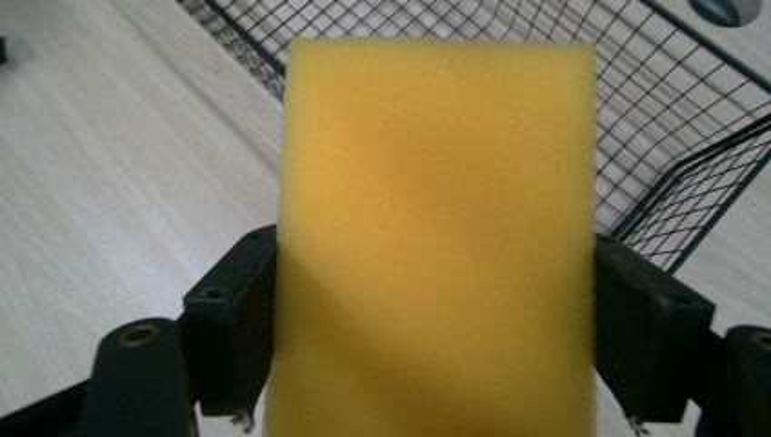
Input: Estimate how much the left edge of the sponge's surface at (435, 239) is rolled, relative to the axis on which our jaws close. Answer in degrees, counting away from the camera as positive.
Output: 2
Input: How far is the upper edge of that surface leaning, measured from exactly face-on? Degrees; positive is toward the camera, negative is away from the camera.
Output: 0
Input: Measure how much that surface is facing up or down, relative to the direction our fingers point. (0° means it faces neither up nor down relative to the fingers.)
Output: Up by 20 degrees.
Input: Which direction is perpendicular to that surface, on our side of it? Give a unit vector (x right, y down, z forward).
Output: [-0.02, -0.06, -1.00]
